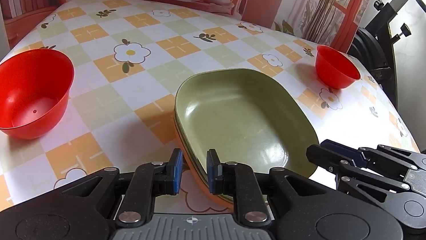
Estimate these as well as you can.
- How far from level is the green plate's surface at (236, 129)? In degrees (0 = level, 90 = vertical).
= 7°
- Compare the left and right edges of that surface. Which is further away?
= the right edge
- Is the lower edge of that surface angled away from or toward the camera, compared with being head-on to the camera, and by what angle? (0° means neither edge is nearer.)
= 32° toward the camera
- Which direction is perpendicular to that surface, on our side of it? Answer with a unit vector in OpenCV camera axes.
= [0.31, -0.52, -0.79]
